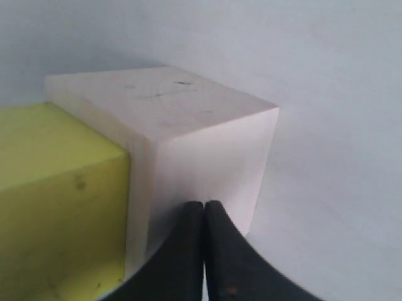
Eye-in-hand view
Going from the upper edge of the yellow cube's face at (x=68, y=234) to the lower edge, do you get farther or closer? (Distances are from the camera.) farther
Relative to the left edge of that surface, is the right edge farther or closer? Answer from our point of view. farther
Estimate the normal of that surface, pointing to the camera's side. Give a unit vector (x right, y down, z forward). x=0.75, y=0.34, z=-0.57
